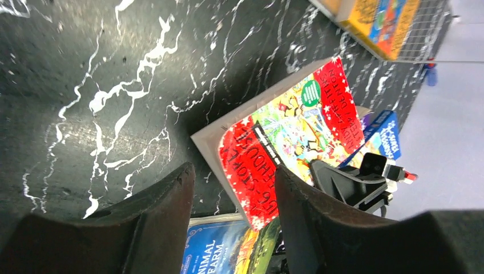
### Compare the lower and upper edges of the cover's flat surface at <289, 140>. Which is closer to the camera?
upper

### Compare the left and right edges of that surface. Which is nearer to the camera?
left

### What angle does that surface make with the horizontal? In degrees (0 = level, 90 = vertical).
12 deg

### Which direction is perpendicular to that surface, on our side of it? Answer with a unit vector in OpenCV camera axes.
(0.49, 0.18, -0.85)

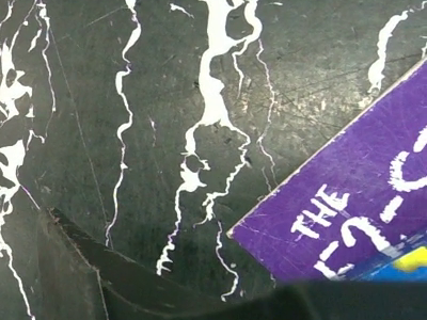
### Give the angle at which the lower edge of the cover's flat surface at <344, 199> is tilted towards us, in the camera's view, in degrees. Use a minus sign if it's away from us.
-4

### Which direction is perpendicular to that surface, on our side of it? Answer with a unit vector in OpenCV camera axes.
(-0.21, 0.00, -0.98)

